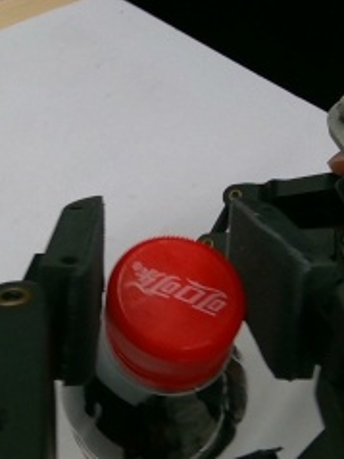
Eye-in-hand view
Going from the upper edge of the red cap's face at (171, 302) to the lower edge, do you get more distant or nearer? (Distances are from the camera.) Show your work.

Normal (right, down, forward): x=0.17, y=-0.59, z=-0.79
Result: Nearer.

